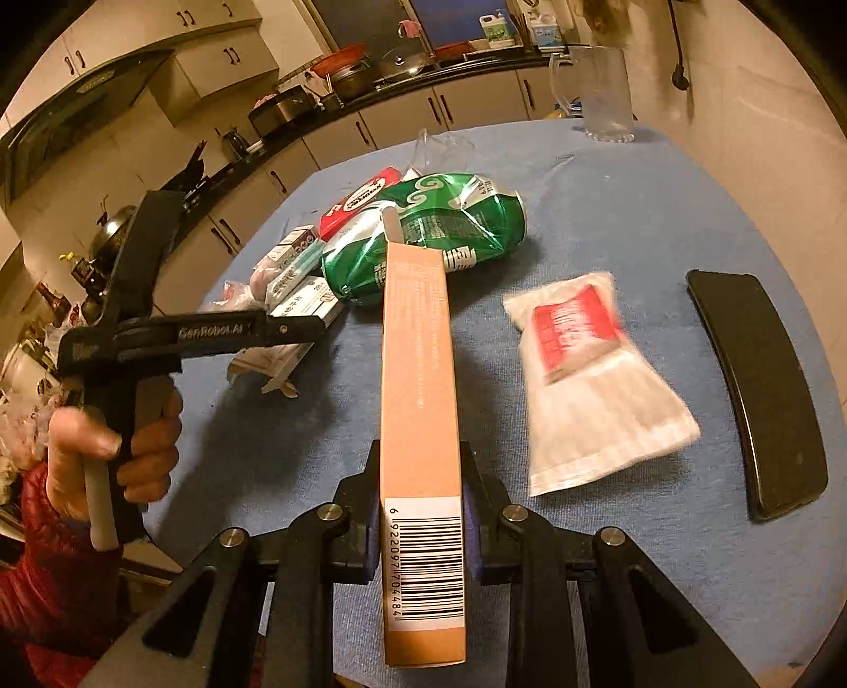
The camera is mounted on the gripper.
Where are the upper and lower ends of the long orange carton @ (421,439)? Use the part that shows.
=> (413,207) and (428,666)
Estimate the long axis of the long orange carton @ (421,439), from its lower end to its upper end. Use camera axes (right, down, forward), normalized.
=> [-0.04, -0.84, 0.54]
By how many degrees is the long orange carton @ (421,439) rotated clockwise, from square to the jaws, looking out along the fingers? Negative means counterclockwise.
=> -2
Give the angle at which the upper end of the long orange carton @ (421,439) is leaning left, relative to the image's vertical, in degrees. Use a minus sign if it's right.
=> 2
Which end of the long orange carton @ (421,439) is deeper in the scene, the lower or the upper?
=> upper
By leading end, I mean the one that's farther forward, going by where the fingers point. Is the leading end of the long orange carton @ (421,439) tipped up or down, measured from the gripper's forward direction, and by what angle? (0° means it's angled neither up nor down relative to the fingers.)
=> up by 46°
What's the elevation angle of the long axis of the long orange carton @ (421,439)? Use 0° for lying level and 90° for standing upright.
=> 7°
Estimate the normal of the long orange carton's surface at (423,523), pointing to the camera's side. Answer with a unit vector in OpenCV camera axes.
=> [0.14, -0.55, -0.82]
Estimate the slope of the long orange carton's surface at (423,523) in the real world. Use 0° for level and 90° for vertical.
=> 27°
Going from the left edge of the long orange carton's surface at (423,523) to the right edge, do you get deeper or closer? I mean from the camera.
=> deeper
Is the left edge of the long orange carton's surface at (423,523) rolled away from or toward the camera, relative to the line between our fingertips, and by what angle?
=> toward by 7°
